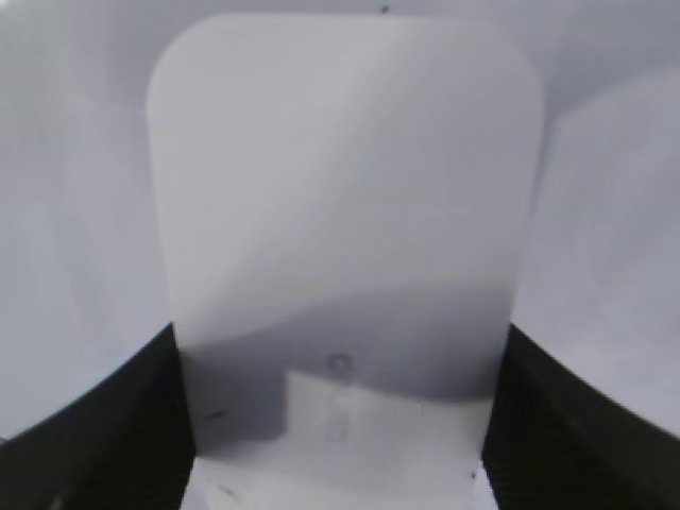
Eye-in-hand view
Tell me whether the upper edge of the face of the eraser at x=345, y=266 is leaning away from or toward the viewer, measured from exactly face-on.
toward
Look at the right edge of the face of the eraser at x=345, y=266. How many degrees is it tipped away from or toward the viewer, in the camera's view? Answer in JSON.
{"direction": "toward", "degrees": 2}
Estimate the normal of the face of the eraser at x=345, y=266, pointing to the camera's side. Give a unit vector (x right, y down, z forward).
[-0.04, 0.37, -0.93]
